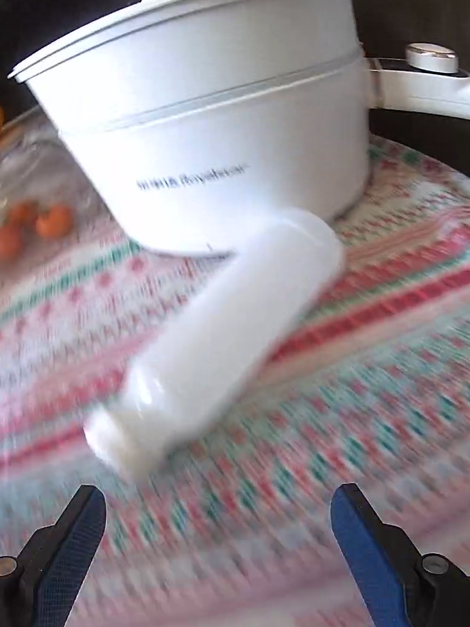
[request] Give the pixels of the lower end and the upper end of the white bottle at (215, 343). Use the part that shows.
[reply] (111, 468) and (323, 221)
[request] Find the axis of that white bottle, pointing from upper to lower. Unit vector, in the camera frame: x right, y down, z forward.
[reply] x=-0.63, y=0.72, z=-0.30
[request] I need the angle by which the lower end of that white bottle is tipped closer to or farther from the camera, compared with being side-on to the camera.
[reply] closer by 15°
